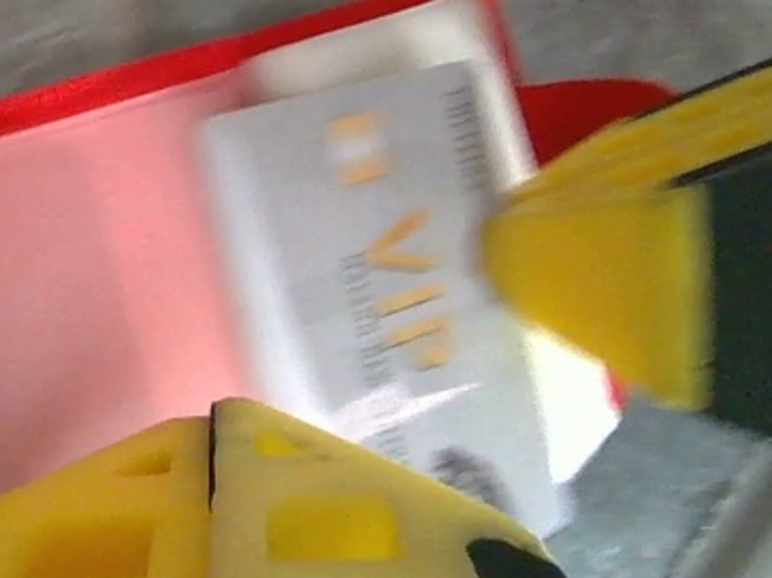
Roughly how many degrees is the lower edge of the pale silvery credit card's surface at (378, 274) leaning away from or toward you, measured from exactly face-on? 3° away from me.
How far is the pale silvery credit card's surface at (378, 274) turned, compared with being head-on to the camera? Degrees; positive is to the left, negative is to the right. -32
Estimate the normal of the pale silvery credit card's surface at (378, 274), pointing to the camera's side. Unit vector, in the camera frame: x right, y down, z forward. (0.54, 0.06, -0.84)
